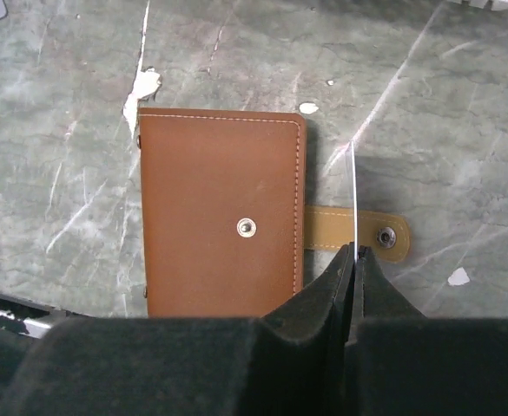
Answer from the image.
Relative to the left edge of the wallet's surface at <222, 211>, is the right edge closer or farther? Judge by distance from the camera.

Closer

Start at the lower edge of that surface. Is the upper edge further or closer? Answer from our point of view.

Closer

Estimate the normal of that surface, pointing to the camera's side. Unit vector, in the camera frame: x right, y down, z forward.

x=-0.34, y=0.16, z=-0.93

